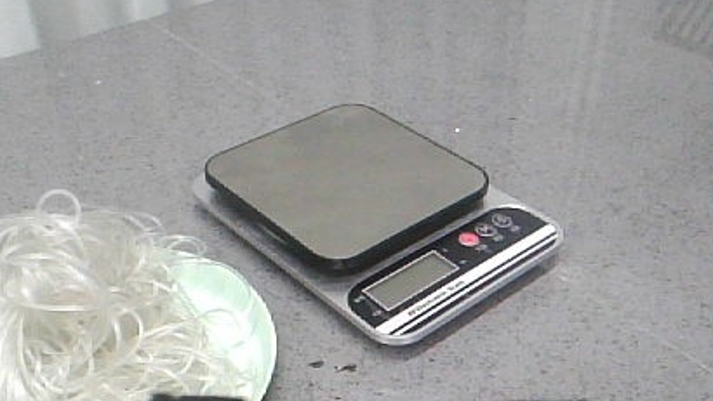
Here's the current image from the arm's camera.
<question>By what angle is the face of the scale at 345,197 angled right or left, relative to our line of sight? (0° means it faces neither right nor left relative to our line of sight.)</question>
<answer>0 degrees</answer>
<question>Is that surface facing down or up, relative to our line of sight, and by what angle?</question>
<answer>56 degrees up</answer>
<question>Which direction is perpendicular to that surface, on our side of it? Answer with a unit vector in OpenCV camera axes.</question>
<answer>(0.00, -0.82, -0.57)</answer>
